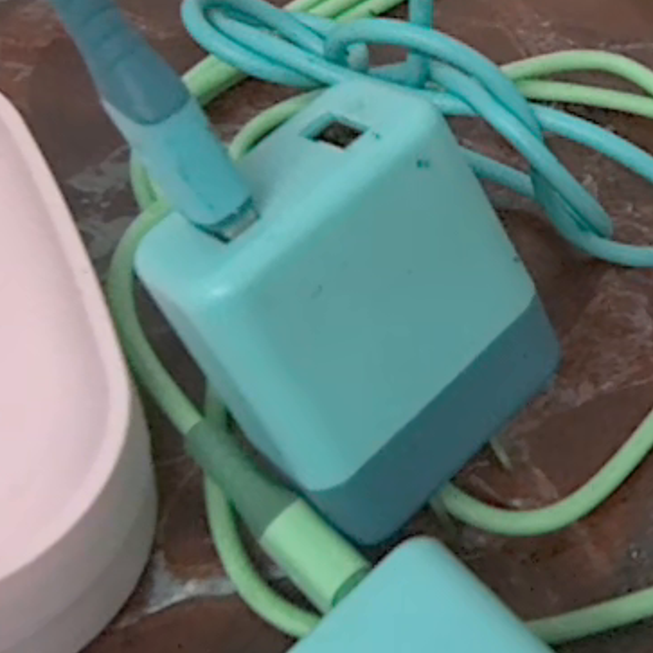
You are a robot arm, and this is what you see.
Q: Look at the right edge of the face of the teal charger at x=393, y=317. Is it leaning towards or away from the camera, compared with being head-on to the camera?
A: Away
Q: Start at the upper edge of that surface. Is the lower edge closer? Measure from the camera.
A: No
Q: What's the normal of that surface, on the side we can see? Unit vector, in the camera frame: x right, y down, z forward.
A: [0.44, 0.24, -0.87]
